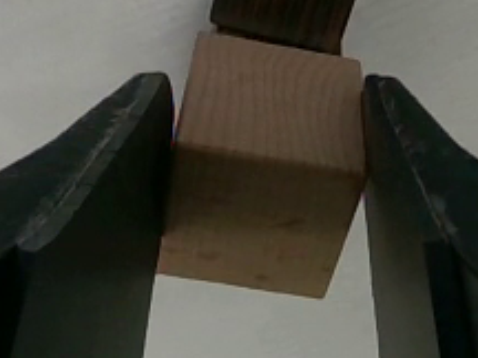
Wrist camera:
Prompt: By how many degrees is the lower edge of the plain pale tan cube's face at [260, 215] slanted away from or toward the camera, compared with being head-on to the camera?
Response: 42 degrees away.

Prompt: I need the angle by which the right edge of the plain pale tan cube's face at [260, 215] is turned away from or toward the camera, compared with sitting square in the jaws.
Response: 1 degree away.

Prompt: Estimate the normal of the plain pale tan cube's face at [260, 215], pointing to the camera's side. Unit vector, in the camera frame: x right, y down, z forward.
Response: x=-0.05, y=0.64, z=-0.77

